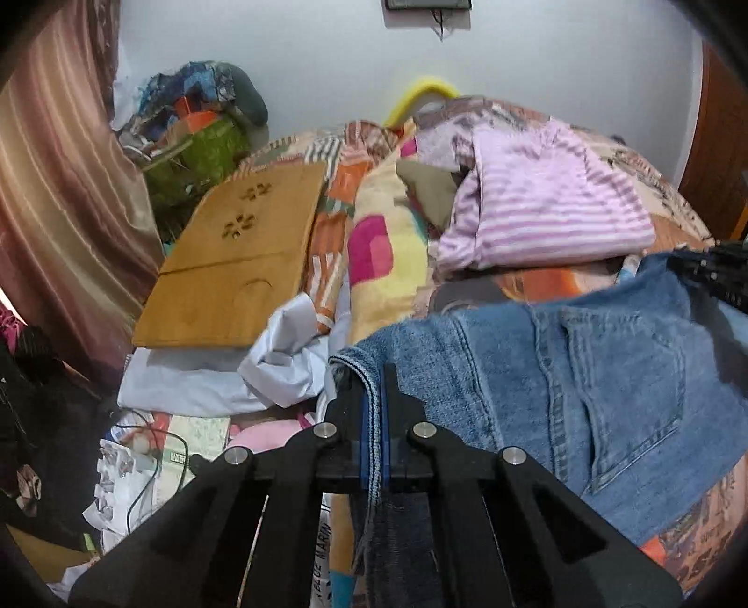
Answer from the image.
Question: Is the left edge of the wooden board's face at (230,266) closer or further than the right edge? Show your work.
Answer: Normal (right, down, forward): (-0.10, -0.60, -0.80)
Result: further

